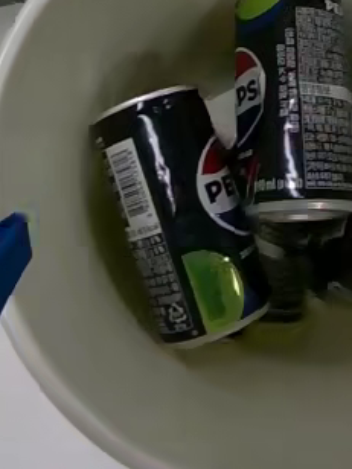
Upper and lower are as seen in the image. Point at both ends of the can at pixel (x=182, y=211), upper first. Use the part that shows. (x=147, y=93) and (x=220, y=338)
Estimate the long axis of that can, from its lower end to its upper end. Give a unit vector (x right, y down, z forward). x=-0.30, y=-0.95, z=0.04
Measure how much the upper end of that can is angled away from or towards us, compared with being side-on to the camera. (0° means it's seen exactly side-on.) away by 4 degrees
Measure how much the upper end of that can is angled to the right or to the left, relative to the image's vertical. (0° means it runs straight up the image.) left by 17 degrees
